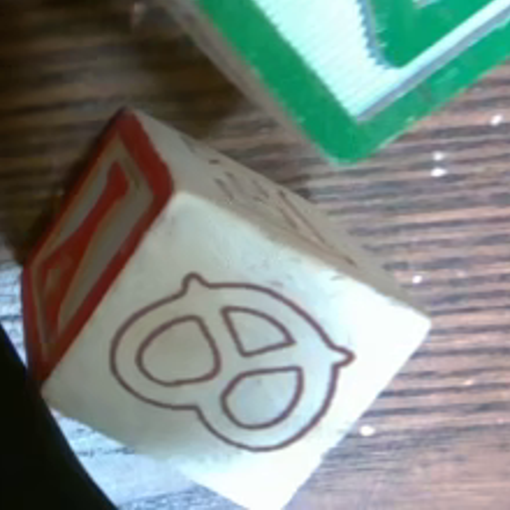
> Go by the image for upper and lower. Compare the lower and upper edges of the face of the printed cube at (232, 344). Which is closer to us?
upper
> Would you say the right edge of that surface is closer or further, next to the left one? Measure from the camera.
further
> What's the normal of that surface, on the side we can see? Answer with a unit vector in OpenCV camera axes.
x=0.28, y=0.42, z=-0.87
